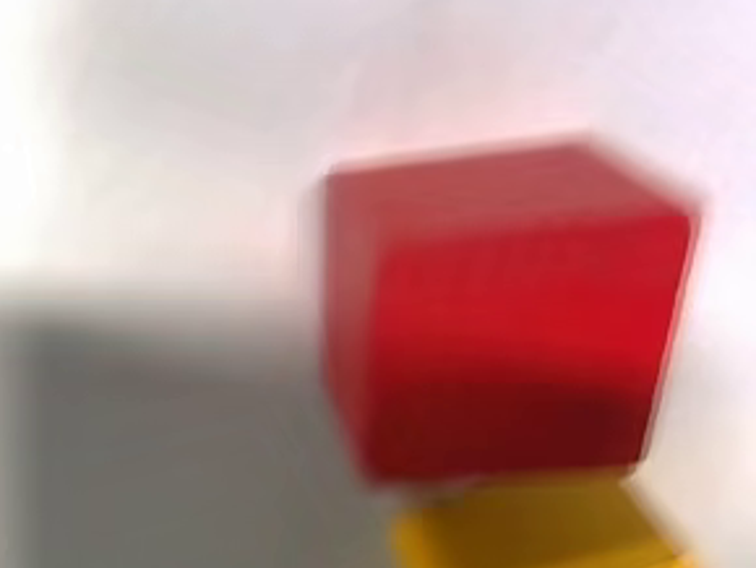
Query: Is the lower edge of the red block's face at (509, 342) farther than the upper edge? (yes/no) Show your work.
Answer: Normal (right, down, forward): [0.19, 0.37, -0.91]
Result: Yes
